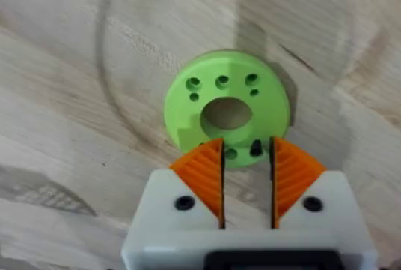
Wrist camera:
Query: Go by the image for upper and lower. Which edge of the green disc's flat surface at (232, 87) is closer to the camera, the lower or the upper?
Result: upper
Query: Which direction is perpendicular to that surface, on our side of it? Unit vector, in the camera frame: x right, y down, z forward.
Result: [-0.12, 0.53, -0.84]
